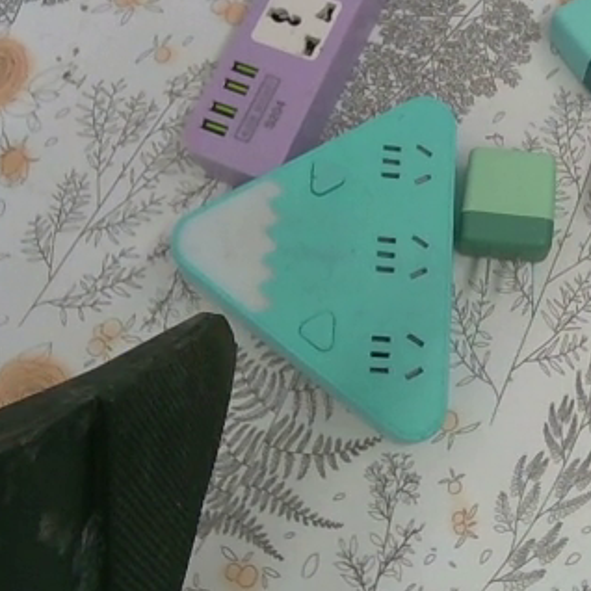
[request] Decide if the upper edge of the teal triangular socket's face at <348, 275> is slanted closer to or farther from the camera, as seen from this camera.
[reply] Farther
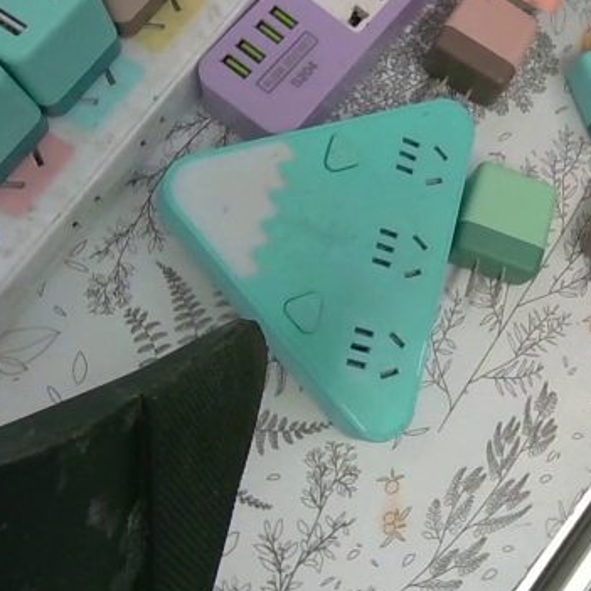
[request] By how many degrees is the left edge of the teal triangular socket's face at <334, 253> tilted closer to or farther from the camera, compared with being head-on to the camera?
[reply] Closer by 15°
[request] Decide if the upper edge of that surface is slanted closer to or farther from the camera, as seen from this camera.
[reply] Farther
